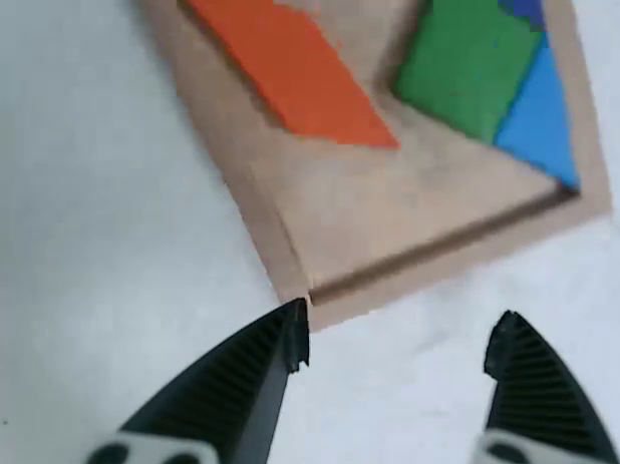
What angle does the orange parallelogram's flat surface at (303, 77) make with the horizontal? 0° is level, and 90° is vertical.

1°

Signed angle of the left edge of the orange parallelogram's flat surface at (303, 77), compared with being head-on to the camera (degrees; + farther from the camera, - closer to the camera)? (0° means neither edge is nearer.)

-4

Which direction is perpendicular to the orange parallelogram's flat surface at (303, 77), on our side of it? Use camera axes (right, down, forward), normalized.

(0.09, 0.27, -0.96)

